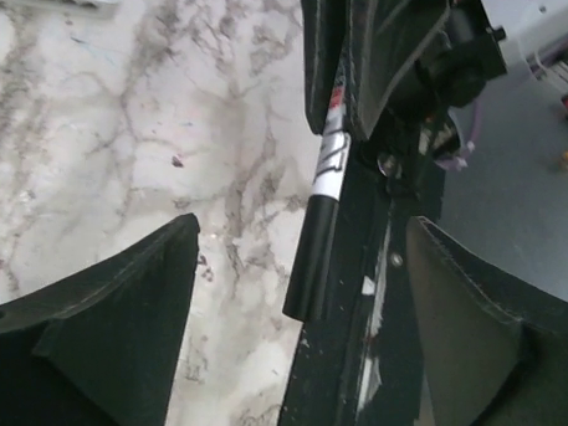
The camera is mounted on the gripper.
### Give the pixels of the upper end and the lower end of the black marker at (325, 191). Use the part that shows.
(346, 63) and (304, 321)

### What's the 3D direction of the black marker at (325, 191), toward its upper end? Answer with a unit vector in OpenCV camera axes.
[0.18, -0.96, 0.23]

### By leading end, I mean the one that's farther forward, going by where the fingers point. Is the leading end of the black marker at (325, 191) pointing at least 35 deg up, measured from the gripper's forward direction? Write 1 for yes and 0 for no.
0

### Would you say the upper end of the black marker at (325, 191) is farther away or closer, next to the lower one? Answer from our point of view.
Farther away.

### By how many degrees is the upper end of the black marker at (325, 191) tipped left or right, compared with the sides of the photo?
9 deg right.

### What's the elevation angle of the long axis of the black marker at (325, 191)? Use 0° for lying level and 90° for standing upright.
12 deg.

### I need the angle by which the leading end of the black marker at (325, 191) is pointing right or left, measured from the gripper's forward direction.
10 deg right.

